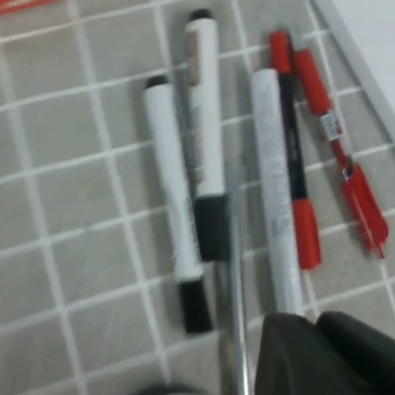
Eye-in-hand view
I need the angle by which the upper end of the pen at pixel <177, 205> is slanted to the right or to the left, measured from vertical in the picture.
10° left
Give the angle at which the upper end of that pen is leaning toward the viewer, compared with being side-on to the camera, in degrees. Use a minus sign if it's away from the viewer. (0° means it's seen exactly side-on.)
-11
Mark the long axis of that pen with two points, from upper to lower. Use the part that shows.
<154, 77> and <201, 332>
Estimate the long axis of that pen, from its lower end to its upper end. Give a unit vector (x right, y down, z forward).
[-0.18, -0.97, 0.18]
